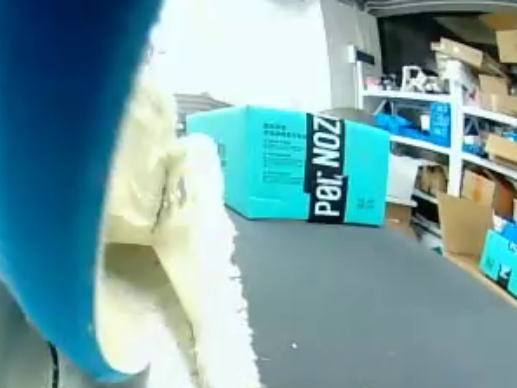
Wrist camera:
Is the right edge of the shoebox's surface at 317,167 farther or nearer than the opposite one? farther
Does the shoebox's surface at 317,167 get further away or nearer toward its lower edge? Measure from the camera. further away
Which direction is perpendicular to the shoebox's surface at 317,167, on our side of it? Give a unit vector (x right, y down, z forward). [0.37, 0.19, -0.91]
